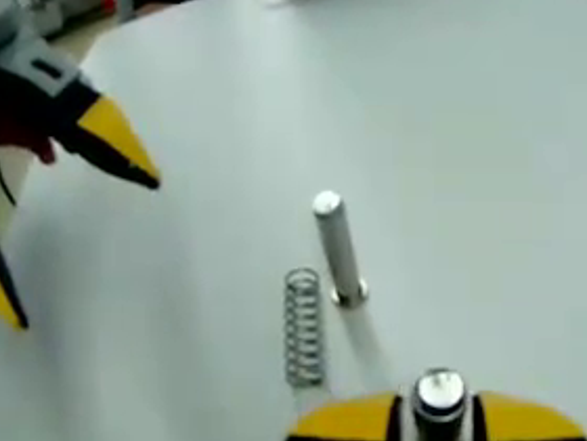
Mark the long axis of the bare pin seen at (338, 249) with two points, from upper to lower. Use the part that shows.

(325, 191) and (353, 307)

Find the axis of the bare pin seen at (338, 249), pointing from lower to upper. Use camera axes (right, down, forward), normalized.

(-0.22, -0.69, -0.68)

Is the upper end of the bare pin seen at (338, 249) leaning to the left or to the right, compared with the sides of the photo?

to the left

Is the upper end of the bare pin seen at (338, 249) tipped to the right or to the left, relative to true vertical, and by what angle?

0°

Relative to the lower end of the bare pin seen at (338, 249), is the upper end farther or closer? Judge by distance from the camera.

closer

